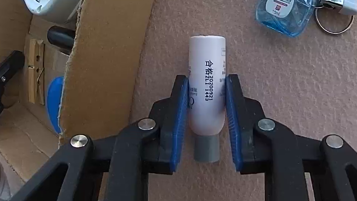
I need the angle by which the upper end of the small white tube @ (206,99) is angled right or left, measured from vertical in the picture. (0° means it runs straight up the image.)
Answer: 0 deg
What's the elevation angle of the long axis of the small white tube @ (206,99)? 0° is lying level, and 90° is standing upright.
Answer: 4 deg
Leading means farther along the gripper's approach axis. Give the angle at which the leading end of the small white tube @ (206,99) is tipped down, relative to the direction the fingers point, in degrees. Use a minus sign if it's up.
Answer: -68
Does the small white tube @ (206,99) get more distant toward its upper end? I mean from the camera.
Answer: No
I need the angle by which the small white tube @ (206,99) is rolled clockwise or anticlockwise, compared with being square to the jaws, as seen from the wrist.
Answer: 0 deg
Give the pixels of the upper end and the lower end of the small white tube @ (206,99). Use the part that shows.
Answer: (206,35) and (207,162)
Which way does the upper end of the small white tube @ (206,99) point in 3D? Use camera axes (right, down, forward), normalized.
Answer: [-0.01, -0.98, -0.22]
